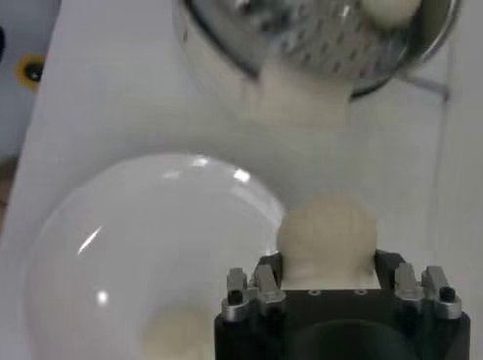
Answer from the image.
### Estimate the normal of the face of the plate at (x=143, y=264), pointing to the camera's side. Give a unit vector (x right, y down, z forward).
x=0.21, y=-0.02, z=-0.98

